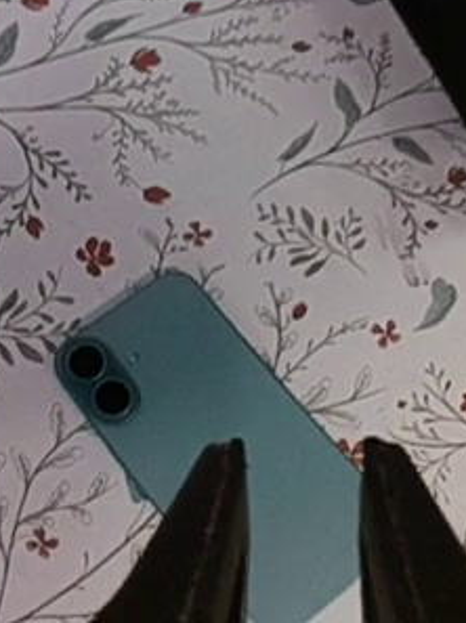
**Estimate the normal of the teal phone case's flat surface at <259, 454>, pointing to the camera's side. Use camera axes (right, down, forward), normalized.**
x=0.08, y=-0.23, z=-0.97

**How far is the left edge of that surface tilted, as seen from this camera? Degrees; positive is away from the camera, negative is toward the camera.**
-6

